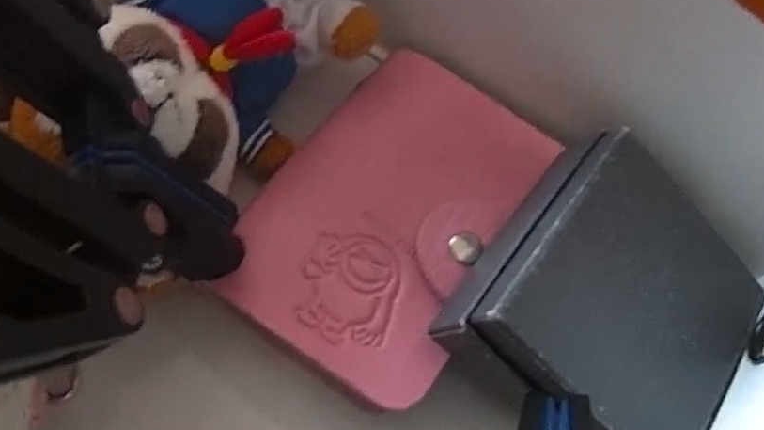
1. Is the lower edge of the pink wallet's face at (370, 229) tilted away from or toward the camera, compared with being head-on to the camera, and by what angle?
toward by 26°
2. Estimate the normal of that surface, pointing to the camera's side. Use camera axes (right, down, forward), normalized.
(0.06, -0.45, -0.89)
